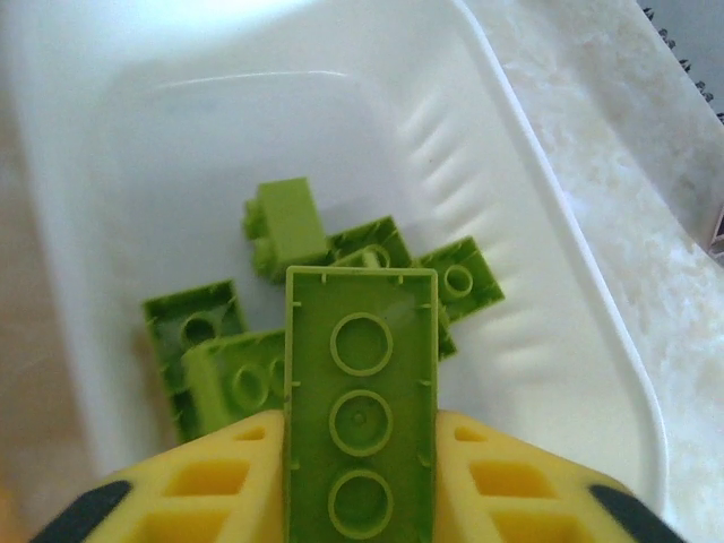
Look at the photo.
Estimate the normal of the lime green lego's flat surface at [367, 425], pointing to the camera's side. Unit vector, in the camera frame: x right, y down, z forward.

(0.07, -0.21, -0.98)

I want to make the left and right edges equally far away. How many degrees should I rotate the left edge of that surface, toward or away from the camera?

Turn it away from the camera by 5 degrees.

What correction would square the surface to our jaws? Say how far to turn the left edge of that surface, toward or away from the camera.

Turn it away from the camera by 3 degrees.

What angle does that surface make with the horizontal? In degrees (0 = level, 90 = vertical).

17 degrees.

